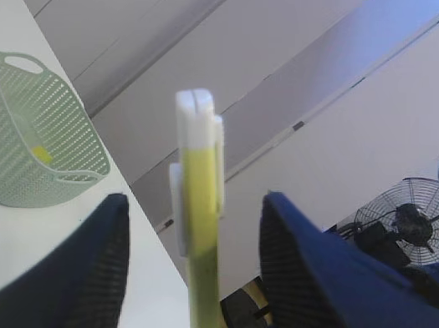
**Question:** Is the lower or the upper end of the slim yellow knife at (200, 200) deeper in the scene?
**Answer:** lower

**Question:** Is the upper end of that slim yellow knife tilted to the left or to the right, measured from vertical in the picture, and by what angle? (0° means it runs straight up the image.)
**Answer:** 0 degrees

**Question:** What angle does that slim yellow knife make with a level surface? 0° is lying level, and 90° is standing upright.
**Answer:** 42 degrees

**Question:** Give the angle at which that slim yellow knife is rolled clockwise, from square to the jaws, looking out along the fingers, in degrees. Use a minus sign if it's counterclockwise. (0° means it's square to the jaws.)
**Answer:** -1

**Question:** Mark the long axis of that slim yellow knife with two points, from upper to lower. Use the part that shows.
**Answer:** (199, 89) and (200, 327)

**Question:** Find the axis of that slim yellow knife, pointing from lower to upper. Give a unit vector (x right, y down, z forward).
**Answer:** [0.01, -0.91, -0.41]

